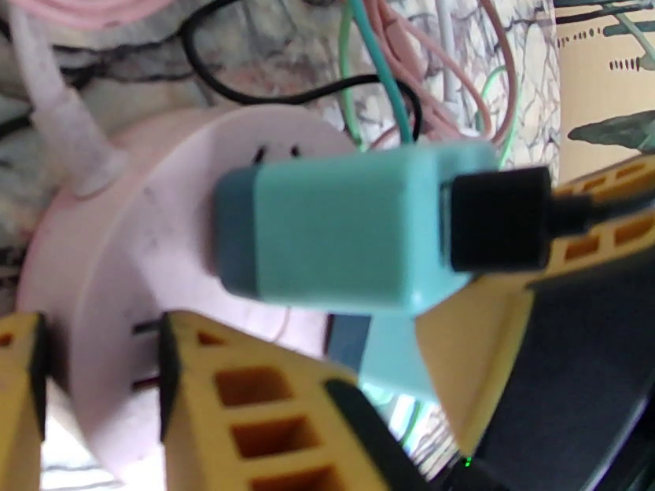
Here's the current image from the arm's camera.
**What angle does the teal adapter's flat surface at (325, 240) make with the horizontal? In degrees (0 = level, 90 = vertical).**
88°.

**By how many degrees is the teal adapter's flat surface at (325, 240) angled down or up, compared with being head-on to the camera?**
Down by 14°.

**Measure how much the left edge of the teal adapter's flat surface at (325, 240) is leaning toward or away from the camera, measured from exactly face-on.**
Away from the camera by 35°.

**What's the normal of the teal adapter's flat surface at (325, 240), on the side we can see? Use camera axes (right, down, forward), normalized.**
(-0.56, 0.20, -0.80)

